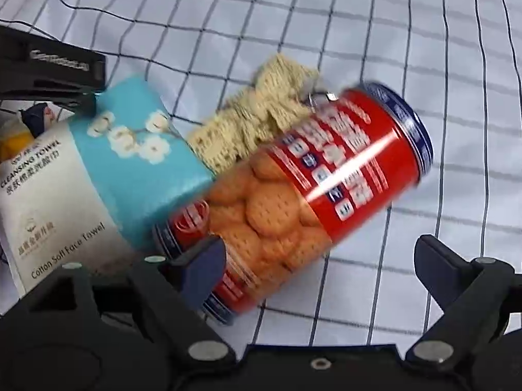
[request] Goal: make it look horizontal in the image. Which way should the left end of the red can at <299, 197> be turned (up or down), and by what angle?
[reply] turn it up by 39°
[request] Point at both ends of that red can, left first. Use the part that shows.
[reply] <188, 286> and <410, 107>
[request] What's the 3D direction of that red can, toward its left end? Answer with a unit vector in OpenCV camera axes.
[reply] x=-0.78, y=0.62, z=-0.05
